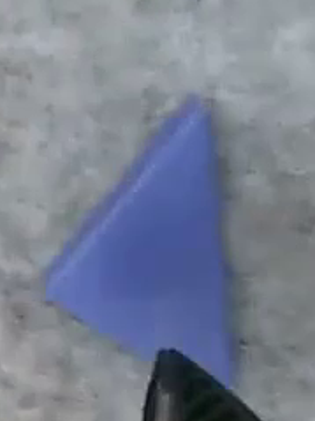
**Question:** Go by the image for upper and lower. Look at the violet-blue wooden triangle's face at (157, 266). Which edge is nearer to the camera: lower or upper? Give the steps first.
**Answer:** Normal (right, down, forward): [0.05, 0.46, -0.89]
Result: Upper.

